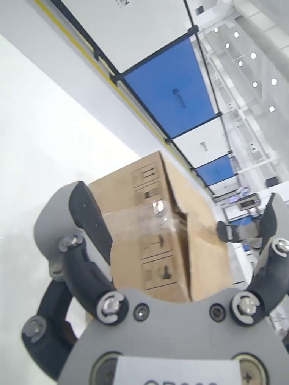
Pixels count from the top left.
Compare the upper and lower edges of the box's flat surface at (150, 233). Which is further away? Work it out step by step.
Normal (right, down, forward): x=-0.52, y=-0.33, z=-0.79
Result: upper

